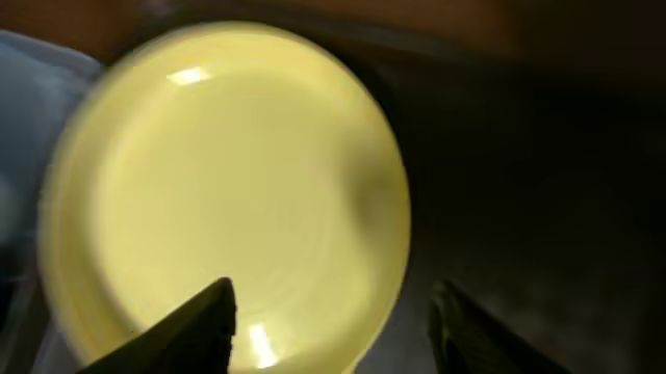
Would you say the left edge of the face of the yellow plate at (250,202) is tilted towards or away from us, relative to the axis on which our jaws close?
Away
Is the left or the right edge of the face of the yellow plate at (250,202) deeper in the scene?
Left
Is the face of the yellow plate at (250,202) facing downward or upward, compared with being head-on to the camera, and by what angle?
2 degrees up
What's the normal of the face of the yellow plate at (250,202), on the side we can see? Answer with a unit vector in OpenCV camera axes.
[-0.17, -0.07, -0.98]
